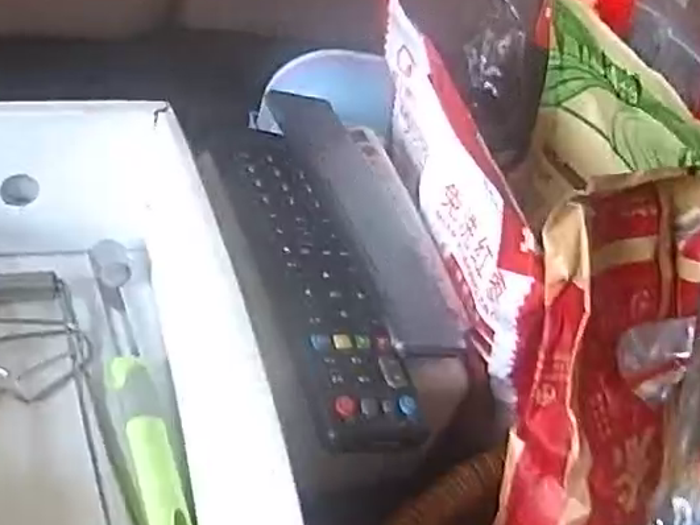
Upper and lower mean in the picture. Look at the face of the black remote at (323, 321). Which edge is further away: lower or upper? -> the upper edge
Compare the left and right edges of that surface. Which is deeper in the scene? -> the right edge
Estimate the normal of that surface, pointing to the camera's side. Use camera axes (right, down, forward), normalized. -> x=0.24, y=-0.70, z=-0.67
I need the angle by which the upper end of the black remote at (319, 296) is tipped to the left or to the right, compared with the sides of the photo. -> to the left by 24 degrees
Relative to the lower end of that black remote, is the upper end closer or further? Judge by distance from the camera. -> further
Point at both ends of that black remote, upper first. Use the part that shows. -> (242, 134) and (385, 462)
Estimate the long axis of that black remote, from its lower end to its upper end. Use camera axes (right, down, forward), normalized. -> x=-0.36, y=-0.70, z=0.62
